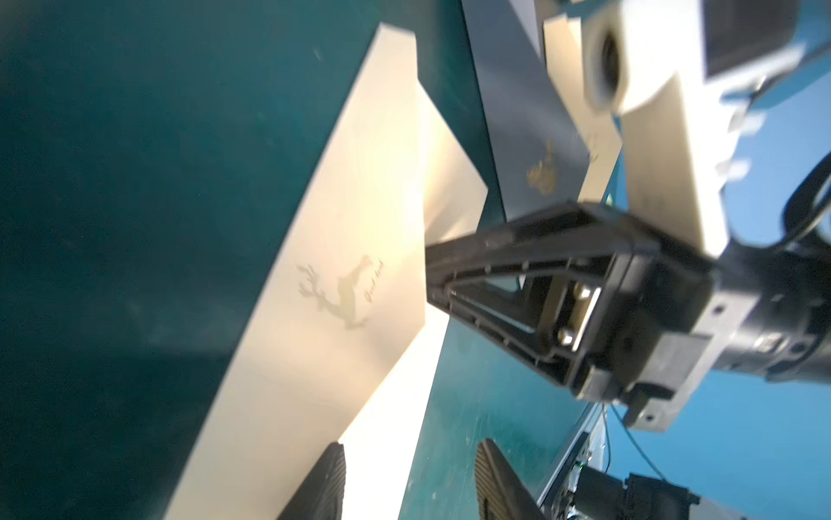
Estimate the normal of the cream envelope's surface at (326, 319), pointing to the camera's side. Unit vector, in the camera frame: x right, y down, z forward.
[0.72, 0.09, -0.69]
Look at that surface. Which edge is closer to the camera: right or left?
Left.
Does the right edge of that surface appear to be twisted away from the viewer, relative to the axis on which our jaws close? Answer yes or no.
Yes.
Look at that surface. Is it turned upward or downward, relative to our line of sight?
Down.
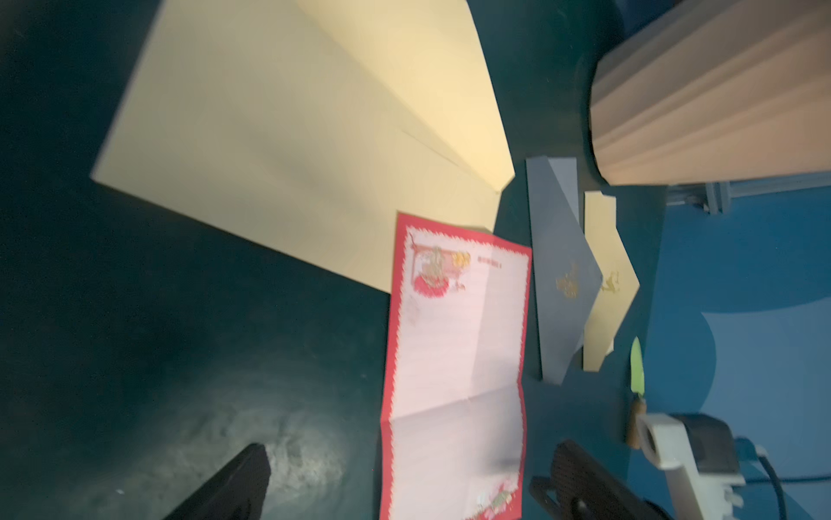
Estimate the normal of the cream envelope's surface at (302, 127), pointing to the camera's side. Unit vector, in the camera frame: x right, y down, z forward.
[0.64, 0.03, -0.77]
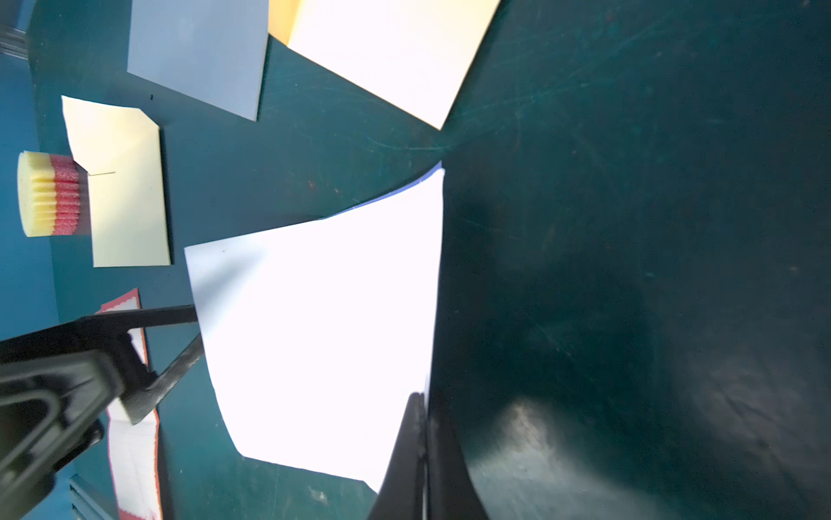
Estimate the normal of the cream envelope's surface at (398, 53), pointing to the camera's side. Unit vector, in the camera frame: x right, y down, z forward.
[-0.50, 0.12, -0.86]
